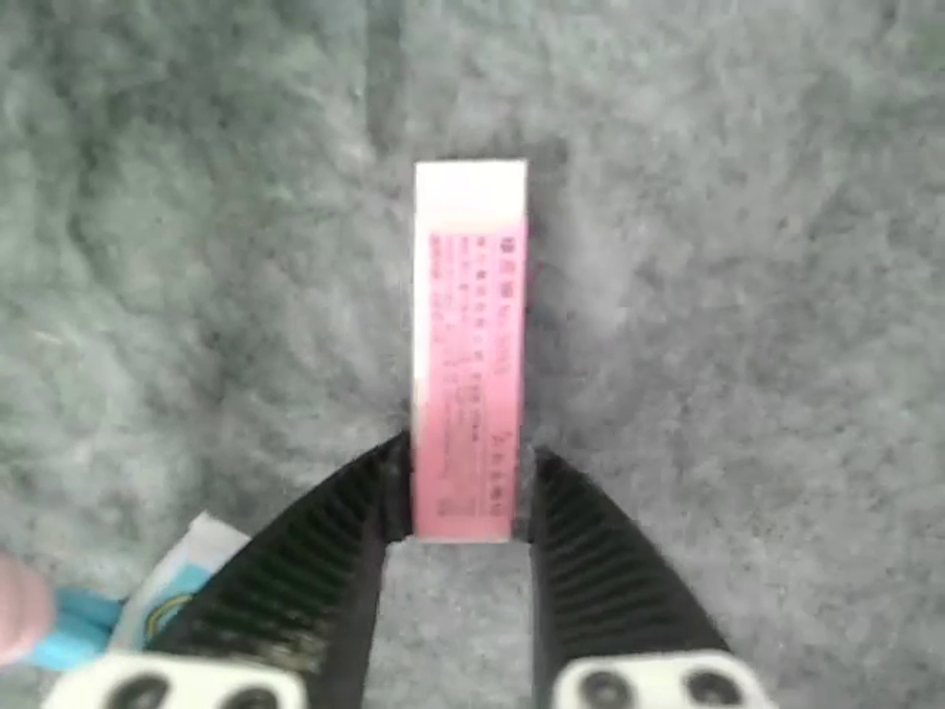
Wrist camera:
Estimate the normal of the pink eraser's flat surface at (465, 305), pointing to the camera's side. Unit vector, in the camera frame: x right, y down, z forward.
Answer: x=-0.07, y=0.31, z=-0.95
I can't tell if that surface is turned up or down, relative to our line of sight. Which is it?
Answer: Down.
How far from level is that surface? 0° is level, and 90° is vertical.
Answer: 4°.
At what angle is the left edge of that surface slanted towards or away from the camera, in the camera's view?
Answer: Away from the camera by 5°.
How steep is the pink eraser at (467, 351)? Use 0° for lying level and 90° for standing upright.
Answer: 0°.
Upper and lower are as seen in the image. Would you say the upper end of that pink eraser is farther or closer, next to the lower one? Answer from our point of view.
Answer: Closer.
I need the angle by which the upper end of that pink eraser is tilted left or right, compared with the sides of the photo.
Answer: 0°.
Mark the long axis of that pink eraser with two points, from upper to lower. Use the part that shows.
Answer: (468, 160) and (465, 541)
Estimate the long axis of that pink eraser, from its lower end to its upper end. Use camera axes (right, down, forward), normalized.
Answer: x=0.01, y=-0.95, z=-0.30
